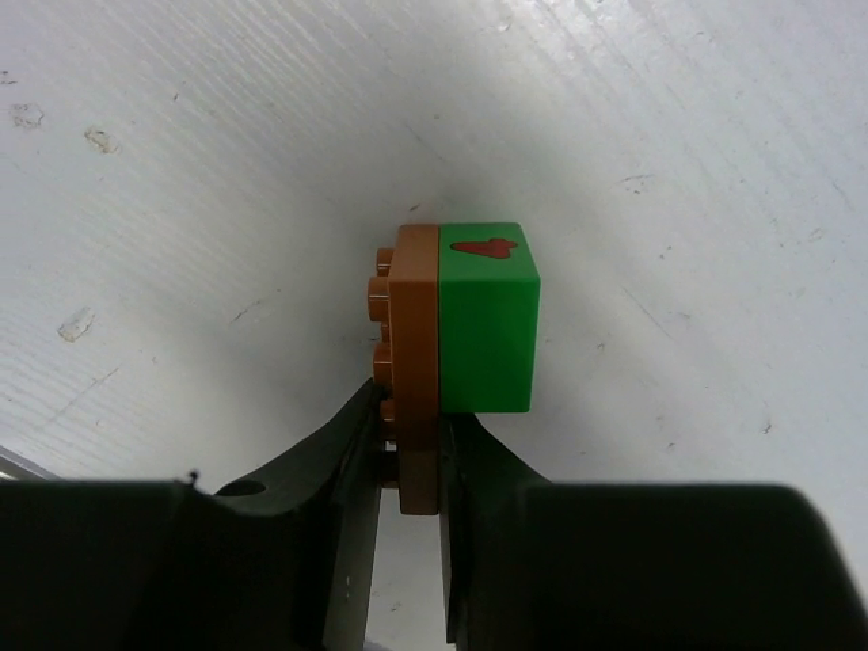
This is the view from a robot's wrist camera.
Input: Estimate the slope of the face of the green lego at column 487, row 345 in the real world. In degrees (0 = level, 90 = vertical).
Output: 5 deg.
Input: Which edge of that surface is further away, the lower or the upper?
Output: Lower.
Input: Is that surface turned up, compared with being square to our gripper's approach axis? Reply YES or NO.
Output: YES
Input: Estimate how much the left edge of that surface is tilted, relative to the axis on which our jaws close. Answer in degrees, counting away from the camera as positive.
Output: 5
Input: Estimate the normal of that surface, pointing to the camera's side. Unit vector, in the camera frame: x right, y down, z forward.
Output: (-0.09, 0.47, -0.88)
